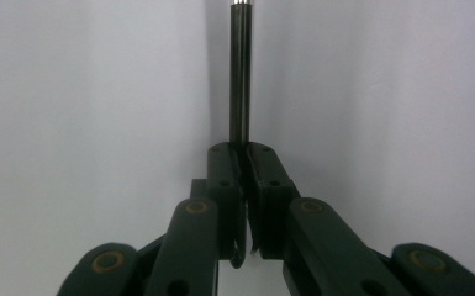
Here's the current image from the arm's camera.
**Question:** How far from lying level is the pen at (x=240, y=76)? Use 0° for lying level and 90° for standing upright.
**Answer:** 8 degrees.

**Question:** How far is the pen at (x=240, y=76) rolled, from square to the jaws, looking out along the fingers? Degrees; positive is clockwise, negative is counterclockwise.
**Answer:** 0

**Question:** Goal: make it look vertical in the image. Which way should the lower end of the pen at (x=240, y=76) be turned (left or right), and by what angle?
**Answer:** Turn it right by 2 degrees.

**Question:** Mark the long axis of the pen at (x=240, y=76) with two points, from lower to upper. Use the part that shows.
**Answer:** (x=238, y=143) and (x=242, y=0)

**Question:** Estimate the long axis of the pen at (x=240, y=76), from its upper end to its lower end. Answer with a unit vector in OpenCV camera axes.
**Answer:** x=-0.03, y=0.95, z=0.32

